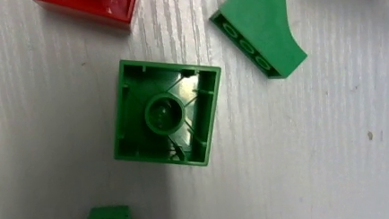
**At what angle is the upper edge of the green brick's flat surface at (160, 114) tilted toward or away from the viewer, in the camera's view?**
Away by 1 degree

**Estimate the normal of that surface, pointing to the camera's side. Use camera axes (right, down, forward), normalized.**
x=0.20, y=-0.03, z=-0.98

